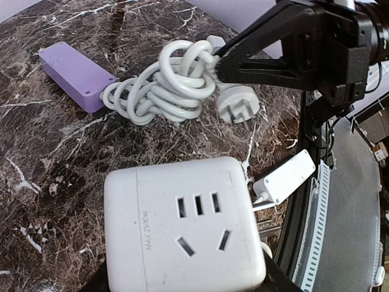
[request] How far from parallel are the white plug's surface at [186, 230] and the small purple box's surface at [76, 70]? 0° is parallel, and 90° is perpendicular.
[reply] 9 degrees
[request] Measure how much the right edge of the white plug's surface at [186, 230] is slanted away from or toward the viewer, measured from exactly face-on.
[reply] Away by 1 degree
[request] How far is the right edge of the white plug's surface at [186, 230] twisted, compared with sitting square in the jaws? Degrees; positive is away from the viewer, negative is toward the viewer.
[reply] 3
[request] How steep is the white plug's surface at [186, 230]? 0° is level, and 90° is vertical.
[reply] 20 degrees
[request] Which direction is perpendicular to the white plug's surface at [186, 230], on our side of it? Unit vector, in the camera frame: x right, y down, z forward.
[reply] [0.05, -0.50, -0.86]
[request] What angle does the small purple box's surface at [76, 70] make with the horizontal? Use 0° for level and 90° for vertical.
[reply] 11 degrees
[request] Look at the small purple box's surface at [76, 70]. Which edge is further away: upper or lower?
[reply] Upper
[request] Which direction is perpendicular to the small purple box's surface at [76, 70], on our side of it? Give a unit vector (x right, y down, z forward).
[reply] [0.21, -0.50, -0.84]
